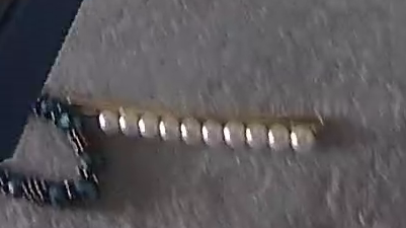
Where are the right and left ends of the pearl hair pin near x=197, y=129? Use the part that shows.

x=323, y=136 and x=73, y=112

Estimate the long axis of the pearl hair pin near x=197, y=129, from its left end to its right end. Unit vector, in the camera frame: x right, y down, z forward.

x=0.96, y=0.07, z=-0.28

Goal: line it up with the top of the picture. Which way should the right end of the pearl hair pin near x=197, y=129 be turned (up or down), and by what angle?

turn it 6° up

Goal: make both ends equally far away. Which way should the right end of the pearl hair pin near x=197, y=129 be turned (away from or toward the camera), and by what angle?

turn it 17° away from the camera

